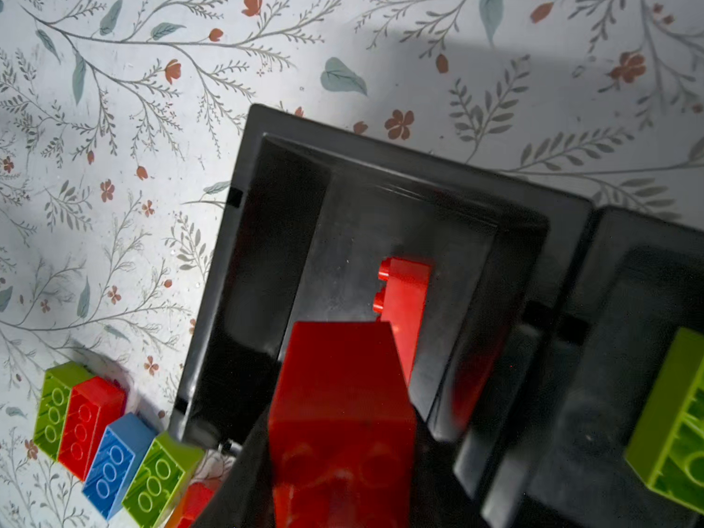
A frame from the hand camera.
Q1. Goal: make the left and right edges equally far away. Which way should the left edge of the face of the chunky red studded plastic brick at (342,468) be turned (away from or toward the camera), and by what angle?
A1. turn it 1 degree away from the camera

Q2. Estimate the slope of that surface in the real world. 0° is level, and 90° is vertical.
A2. 19 degrees

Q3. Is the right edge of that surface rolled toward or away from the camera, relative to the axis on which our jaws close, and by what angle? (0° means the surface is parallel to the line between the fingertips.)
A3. 1 degree away

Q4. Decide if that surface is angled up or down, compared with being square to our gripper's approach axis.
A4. up

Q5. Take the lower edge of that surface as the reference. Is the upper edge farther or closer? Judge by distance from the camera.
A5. closer

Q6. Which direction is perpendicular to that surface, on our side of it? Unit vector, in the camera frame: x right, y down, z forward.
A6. x=0.03, y=0.23, z=-0.97

